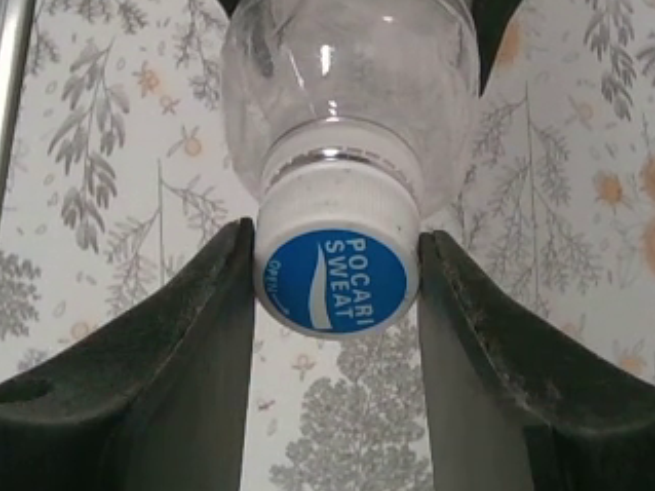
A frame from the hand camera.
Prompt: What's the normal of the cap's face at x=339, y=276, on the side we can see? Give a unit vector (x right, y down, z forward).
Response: (-0.01, 0.55, -0.84)

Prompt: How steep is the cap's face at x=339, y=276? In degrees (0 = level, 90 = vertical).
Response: 42 degrees

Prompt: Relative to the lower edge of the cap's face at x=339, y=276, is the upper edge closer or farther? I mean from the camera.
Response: closer

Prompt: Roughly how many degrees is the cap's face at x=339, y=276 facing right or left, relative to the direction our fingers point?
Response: 1 degree right

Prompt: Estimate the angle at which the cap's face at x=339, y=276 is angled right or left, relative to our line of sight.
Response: 0 degrees

